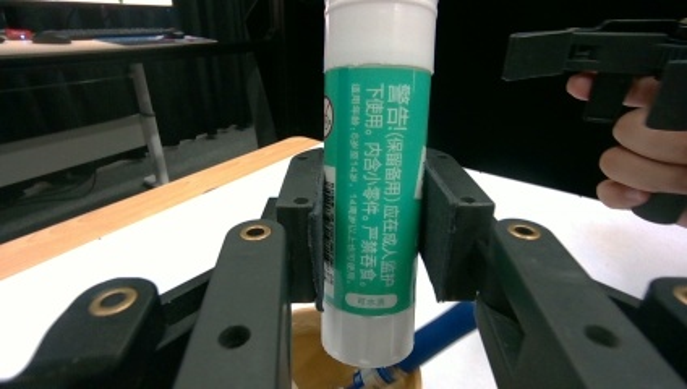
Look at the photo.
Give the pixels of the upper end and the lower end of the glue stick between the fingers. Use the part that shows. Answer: (376, 0) and (369, 367)
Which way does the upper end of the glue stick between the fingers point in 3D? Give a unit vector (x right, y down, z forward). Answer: [0.00, -0.97, -0.23]
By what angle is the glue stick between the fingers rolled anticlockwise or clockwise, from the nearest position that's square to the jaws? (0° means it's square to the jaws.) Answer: 0°.
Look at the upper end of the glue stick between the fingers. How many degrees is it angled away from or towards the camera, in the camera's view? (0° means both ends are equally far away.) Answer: Towards by 15°.
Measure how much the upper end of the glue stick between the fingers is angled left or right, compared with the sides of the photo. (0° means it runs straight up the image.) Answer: Right by 1°.
